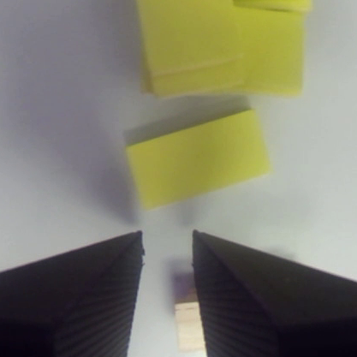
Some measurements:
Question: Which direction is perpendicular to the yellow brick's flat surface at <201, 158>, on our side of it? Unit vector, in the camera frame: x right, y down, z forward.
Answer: (0.01, 0.11, -0.99)

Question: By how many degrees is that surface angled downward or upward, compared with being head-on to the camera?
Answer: downward by 3°

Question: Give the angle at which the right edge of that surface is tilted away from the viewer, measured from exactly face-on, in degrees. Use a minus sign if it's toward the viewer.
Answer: 4

